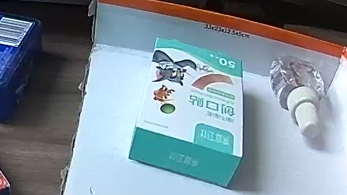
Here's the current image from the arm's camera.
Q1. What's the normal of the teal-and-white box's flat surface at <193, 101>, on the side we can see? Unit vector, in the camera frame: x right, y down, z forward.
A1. [0.23, -0.73, -0.65]

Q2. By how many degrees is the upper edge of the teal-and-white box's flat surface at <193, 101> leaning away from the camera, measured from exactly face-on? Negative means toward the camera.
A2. 48

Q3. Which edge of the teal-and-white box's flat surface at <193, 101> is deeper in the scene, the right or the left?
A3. Right

